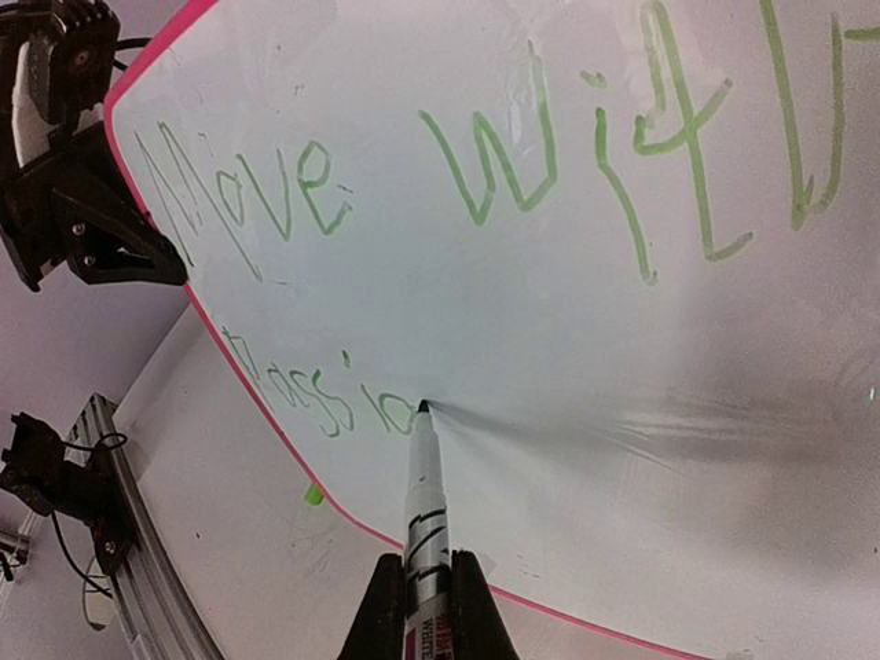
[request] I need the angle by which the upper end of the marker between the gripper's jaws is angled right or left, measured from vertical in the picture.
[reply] 0 degrees
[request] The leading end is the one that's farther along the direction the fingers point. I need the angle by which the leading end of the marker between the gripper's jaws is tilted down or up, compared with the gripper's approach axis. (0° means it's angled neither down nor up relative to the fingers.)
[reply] up by 2 degrees
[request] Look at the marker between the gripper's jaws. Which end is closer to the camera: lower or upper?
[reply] the lower end
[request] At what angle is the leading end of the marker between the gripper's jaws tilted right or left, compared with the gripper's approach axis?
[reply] left by 1 degree
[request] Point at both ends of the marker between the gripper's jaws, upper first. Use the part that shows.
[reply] (424,400) and (427,659)
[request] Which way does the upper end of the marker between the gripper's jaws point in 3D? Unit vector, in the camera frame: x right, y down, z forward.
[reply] (-0.03, -0.48, 0.88)
